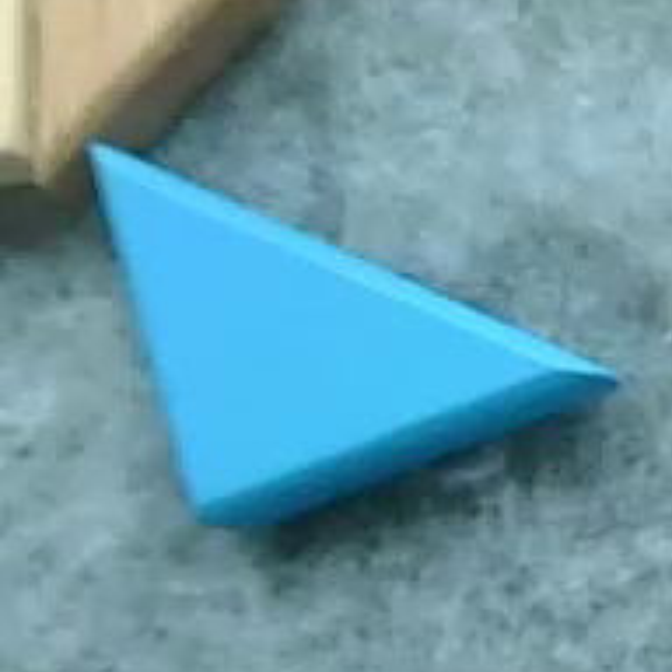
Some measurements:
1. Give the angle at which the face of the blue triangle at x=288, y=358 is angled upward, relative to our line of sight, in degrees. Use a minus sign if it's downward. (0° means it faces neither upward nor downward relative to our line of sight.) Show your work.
Normal (right, down, forward): x=-0.44, y=-0.19, z=-0.88
Result: 12
